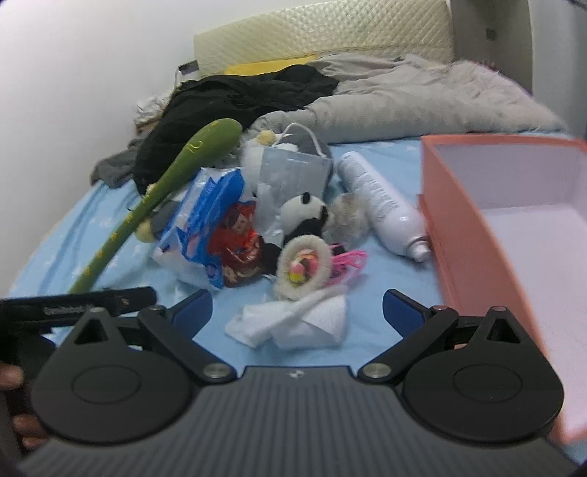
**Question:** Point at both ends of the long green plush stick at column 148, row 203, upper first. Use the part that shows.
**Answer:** column 236, row 119 and column 74, row 297

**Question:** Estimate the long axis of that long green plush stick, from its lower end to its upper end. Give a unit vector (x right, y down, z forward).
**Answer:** (0.69, -0.71, 0.12)

